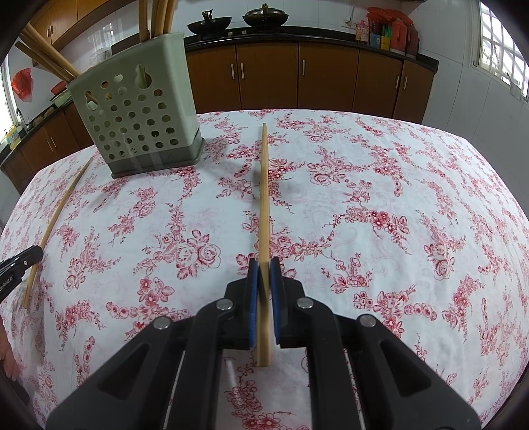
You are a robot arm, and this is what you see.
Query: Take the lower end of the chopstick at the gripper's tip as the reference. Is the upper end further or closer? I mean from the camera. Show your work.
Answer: Ends: upper 264,123; lower 264,366
Axis, lower to upper (right, down, forward): x=0.00, y=-0.77, z=0.64
Result: Further
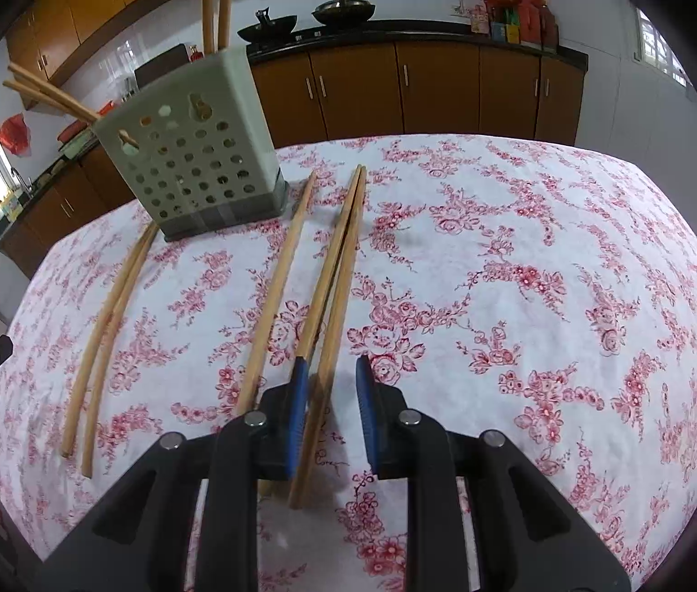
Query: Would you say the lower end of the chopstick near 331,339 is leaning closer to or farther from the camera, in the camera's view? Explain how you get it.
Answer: Ends: lower 296,509; upper 365,167
Axis, upper to lower (right, down, forward): x=-0.14, y=0.80, z=-0.58
Result: Closer
